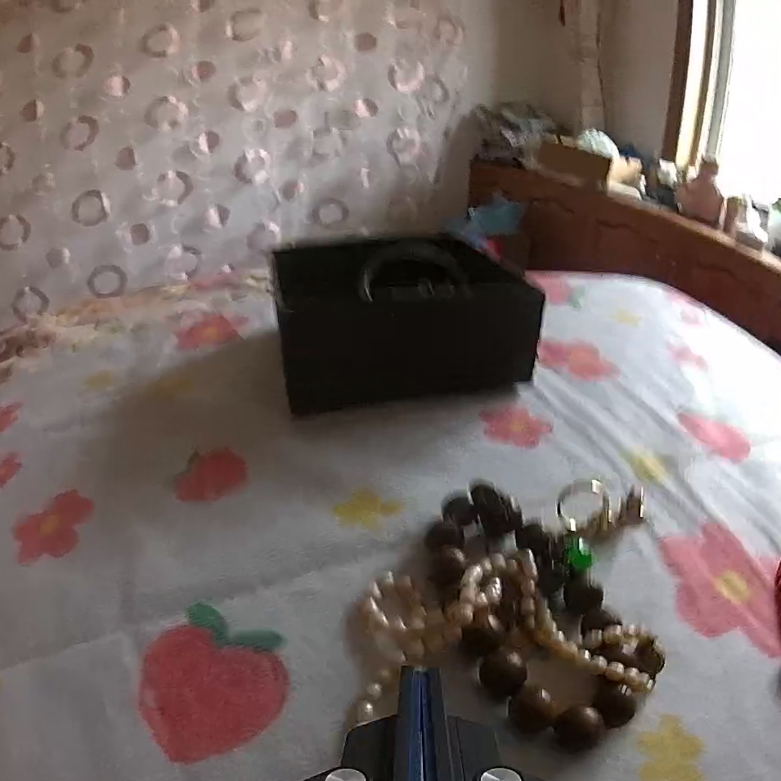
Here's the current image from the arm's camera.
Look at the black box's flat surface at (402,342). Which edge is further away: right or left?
the right edge
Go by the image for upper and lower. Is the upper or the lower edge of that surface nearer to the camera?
the upper edge
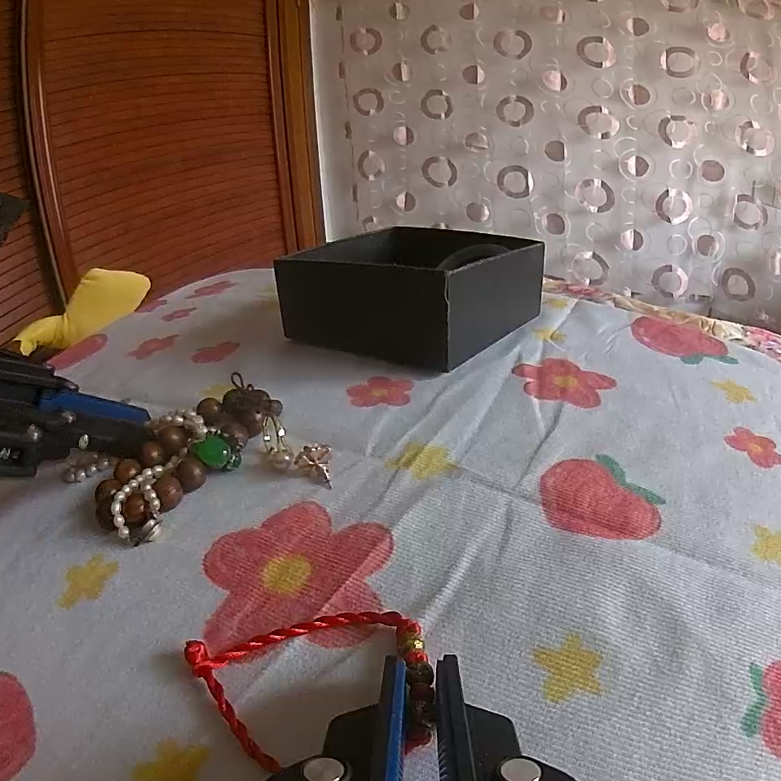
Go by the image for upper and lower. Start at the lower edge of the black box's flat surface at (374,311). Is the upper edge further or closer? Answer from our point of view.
closer
